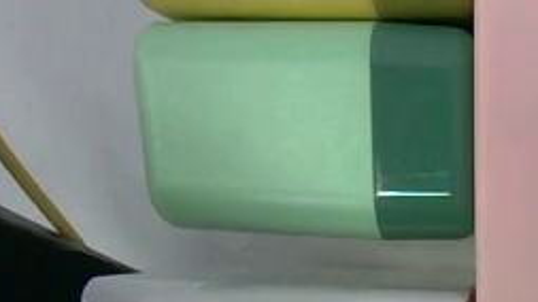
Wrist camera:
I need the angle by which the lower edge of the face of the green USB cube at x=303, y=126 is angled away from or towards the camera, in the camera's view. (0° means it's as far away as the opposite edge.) Towards the camera by 3 degrees
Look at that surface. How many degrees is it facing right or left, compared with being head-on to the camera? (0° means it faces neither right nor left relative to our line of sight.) Left by 20 degrees
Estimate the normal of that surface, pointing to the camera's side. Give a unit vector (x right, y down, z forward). [-0.37, -0.02, -0.93]
